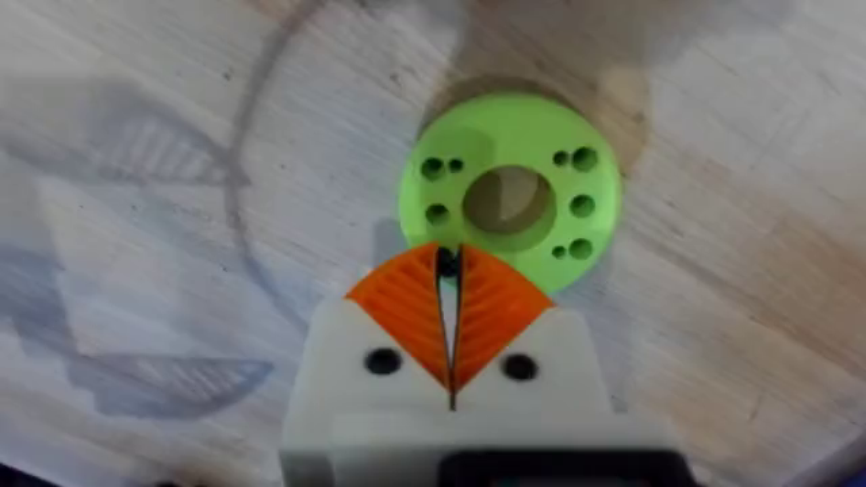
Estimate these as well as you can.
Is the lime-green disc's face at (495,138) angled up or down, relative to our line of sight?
Down.

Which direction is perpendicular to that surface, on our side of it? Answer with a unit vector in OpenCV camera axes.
(-0.03, 0.39, -0.92)

